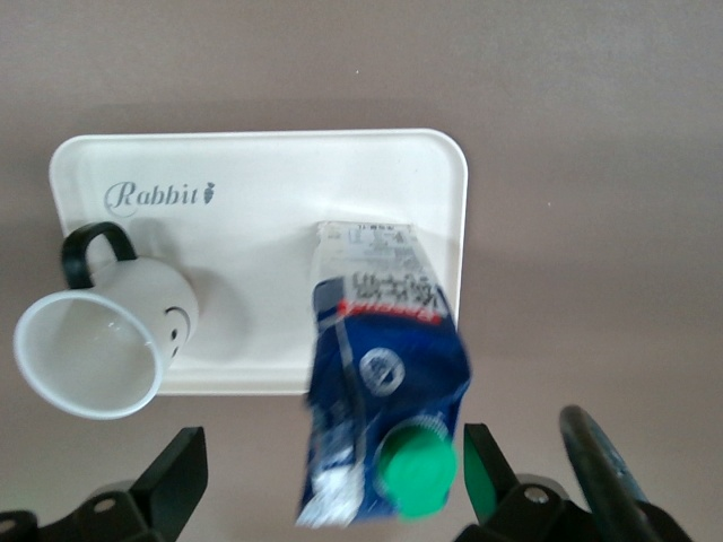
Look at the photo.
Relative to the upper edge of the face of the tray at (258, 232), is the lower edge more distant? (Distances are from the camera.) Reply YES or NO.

YES

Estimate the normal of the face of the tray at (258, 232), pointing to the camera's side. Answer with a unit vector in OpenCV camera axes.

x=-0.01, y=0.35, z=-0.94

